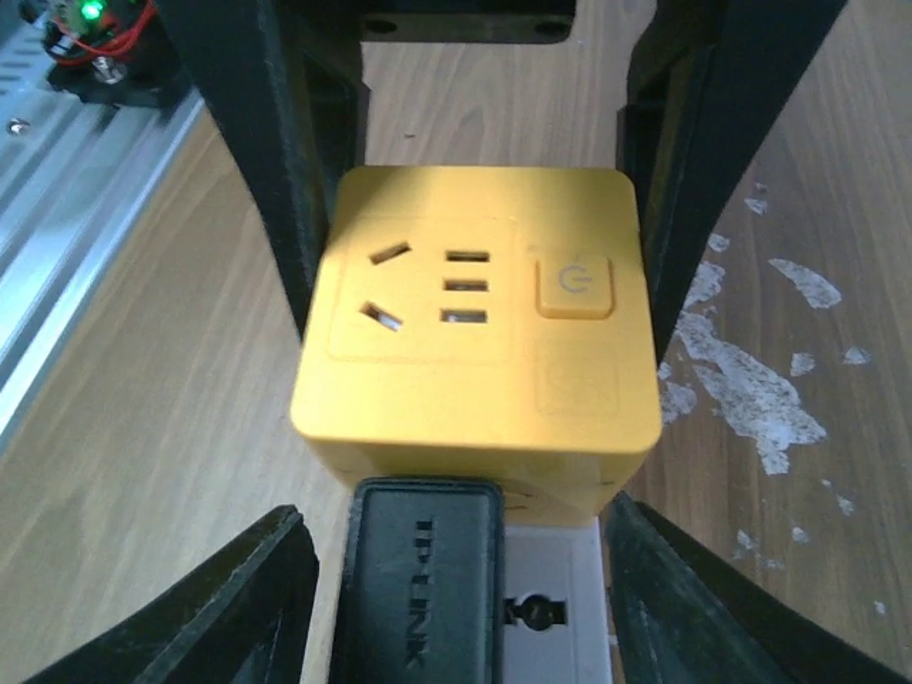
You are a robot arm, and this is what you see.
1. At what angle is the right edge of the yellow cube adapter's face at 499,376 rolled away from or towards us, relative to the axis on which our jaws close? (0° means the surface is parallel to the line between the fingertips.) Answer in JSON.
{"direction": "towards", "degrees": 1}
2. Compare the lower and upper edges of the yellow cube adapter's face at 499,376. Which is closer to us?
The lower edge
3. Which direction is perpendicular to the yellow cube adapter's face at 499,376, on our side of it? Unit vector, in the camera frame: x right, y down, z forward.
x=-0.03, y=-0.46, z=-0.89
